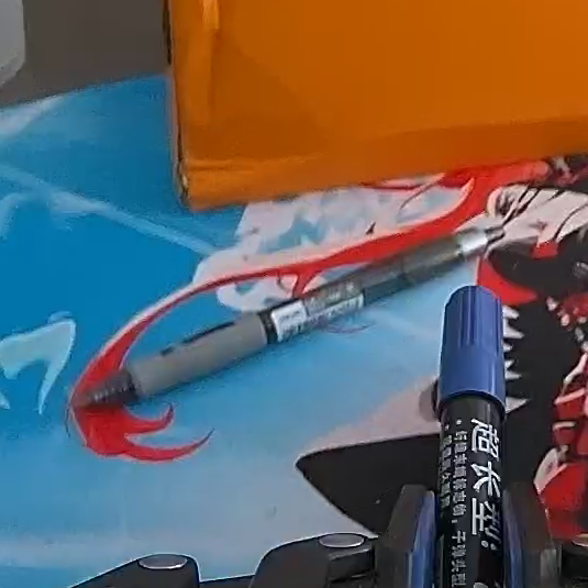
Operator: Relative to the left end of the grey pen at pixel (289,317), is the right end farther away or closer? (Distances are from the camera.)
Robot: Farther away.
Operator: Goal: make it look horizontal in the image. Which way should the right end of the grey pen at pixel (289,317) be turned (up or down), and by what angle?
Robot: Turn it 22 degrees down.
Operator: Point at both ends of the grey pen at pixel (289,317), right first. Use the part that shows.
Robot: (500,232) and (80,405)
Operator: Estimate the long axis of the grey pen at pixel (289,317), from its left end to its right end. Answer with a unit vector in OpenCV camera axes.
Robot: x=0.87, y=-0.34, z=0.36
